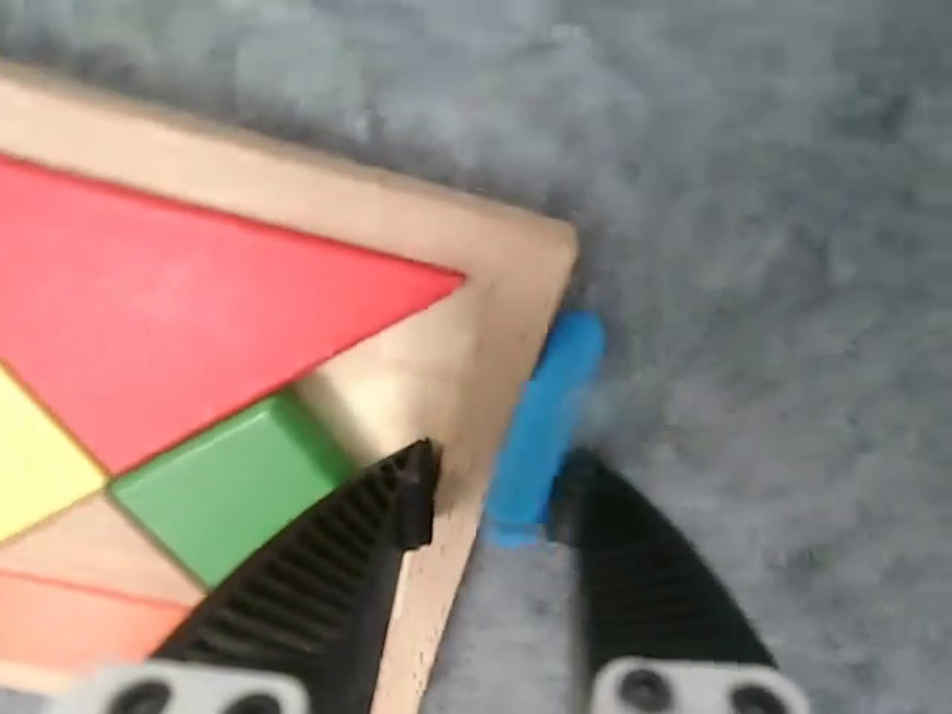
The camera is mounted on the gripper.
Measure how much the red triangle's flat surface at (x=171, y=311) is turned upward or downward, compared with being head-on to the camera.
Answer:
26 degrees downward
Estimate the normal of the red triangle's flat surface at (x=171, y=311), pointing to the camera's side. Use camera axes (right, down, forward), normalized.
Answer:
x=-0.02, y=0.47, z=-0.89
